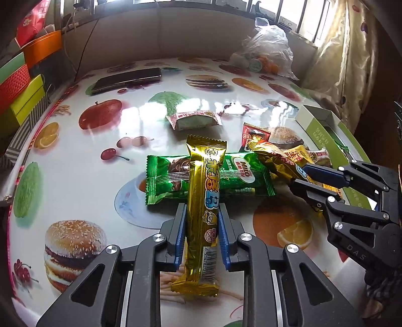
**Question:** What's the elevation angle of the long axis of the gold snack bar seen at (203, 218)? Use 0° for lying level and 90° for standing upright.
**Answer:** 14°.

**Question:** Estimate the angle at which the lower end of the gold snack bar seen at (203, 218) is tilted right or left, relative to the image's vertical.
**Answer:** Left by 3°.

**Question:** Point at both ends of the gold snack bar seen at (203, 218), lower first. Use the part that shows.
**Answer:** (198, 299) and (207, 135)

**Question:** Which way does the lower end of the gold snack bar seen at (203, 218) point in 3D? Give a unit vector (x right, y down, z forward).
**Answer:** (-0.06, 0.92, -0.40)

